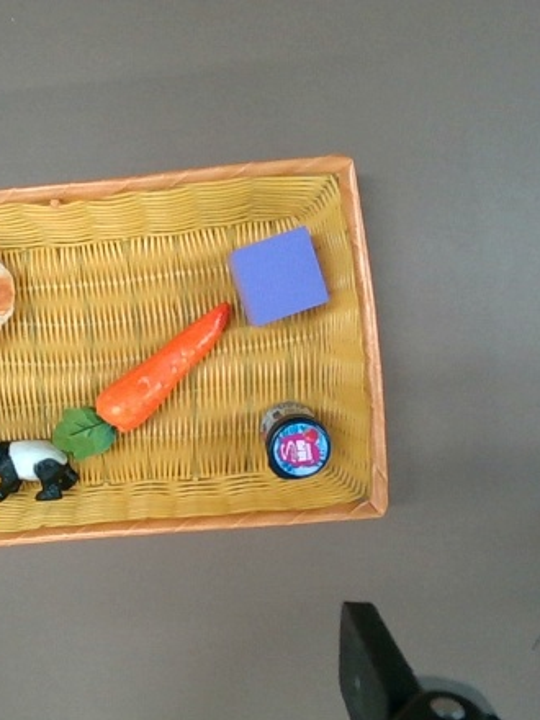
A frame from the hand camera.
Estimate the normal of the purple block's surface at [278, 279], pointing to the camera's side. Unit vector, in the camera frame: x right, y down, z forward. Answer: [0.10, 0.06, -0.99]
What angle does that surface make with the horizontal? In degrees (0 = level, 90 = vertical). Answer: 0 degrees
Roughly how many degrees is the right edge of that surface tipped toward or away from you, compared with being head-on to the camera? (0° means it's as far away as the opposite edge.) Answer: away by 6 degrees
